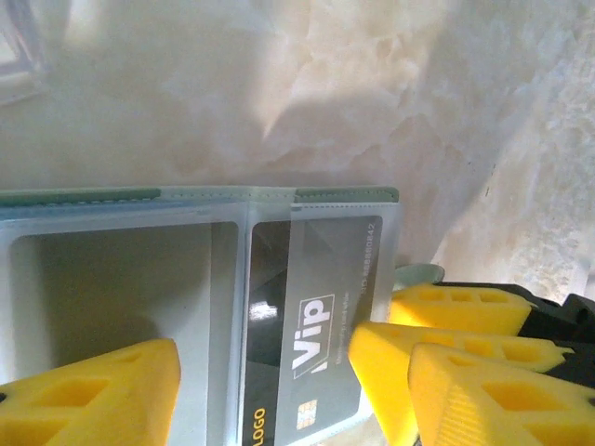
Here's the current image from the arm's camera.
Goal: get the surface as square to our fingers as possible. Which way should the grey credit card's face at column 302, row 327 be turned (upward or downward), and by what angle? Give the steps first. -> Normal (right, down, forward): x=0.59, y=0.20, z=-0.78
Fingers: x=-0.01, y=-0.43, z=0.90
Result: Turn it 11 degrees down.
